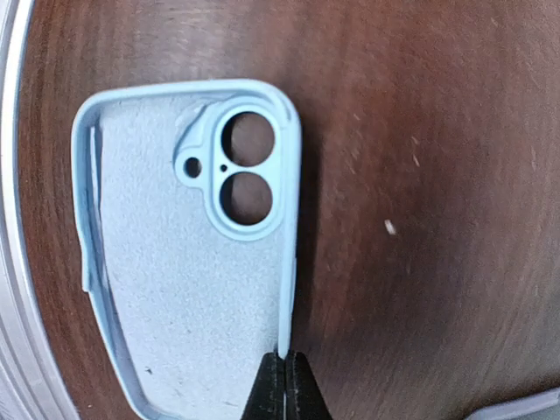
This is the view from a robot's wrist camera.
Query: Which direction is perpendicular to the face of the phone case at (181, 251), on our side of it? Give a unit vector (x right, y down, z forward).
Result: (-0.08, 0.23, -0.97)
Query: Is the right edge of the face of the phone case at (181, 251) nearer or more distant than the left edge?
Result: nearer
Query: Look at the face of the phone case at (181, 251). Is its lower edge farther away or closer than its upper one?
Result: farther away
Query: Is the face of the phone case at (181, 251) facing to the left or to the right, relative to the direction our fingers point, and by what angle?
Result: left by 3 degrees
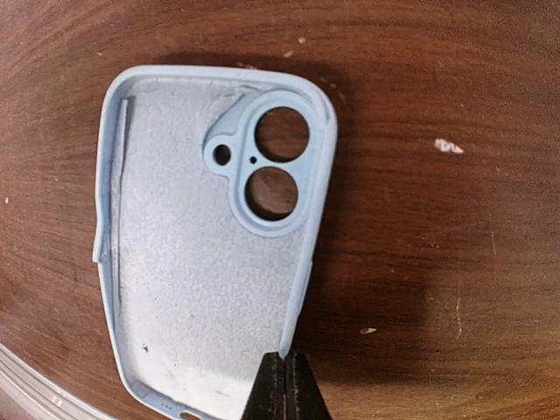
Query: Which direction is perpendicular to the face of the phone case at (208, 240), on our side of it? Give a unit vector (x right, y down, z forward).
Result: (-0.20, 0.21, -0.96)
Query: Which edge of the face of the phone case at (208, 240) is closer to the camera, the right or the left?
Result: right
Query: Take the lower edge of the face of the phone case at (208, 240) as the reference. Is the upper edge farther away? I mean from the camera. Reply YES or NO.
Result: NO
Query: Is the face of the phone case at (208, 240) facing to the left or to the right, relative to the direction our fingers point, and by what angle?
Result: left by 10 degrees
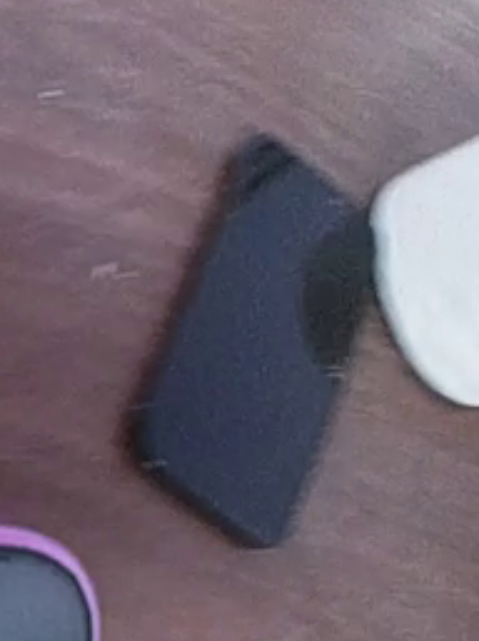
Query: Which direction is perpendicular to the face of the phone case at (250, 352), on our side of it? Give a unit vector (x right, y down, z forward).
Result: (0.58, -0.28, -0.76)
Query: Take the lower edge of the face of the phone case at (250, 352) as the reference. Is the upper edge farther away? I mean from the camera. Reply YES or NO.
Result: YES
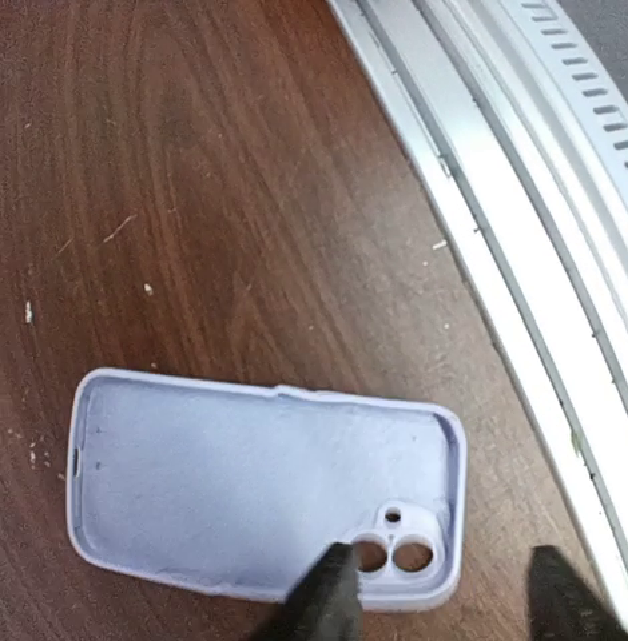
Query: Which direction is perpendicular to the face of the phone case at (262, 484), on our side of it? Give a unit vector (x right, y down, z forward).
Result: (-0.07, -0.14, -0.99)
